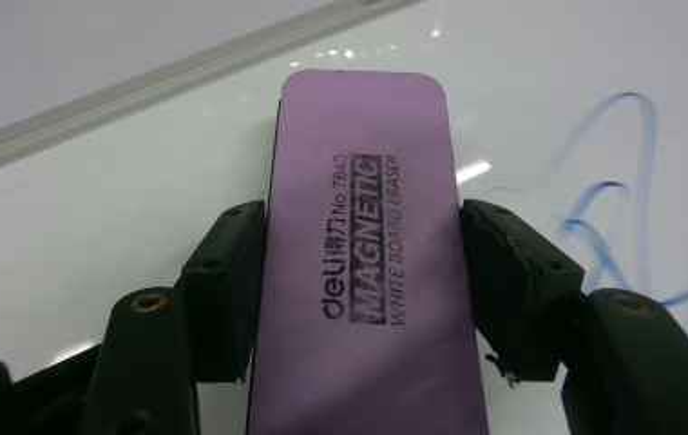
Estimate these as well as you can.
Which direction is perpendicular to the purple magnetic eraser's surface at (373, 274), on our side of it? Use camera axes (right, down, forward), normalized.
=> x=0.06, y=-0.42, z=-0.91
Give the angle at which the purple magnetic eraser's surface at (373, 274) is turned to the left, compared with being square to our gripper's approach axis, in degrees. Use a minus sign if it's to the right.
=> -1
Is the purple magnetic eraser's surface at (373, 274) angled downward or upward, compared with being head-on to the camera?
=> Upward
